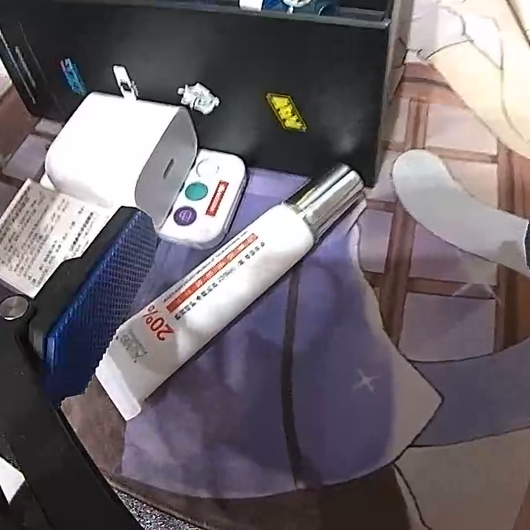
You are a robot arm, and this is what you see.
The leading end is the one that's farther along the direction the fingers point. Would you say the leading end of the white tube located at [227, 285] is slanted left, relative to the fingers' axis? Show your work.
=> Ends: right [354, 171]; left [98, 390]
Axis, left to right (right, down, forward): x=0.73, y=-0.67, z=0.14
Fingers: x=0.15, y=-0.61, z=0.78
Result: no
